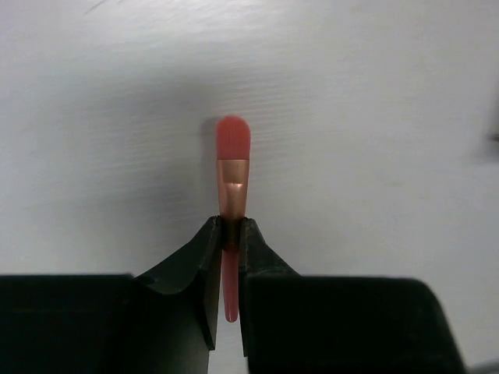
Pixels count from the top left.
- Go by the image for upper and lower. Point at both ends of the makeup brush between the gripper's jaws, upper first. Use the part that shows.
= [233, 115] and [229, 321]
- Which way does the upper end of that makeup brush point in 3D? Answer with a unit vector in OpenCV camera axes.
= (0.04, -0.95, -0.32)
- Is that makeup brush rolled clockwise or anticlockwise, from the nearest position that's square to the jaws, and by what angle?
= 2° clockwise
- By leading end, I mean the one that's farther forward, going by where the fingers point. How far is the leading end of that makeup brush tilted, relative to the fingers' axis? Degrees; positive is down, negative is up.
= -59
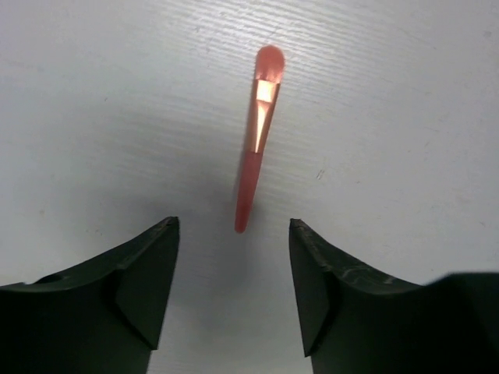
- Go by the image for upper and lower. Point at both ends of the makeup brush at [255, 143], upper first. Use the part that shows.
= [273, 45] and [239, 232]
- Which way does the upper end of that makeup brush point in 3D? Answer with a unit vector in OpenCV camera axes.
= (0.17, -0.95, -0.25)
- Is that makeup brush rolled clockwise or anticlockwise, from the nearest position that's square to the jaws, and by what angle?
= 12° clockwise
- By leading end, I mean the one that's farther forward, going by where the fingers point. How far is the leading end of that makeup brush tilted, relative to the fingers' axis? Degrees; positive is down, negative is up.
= -54
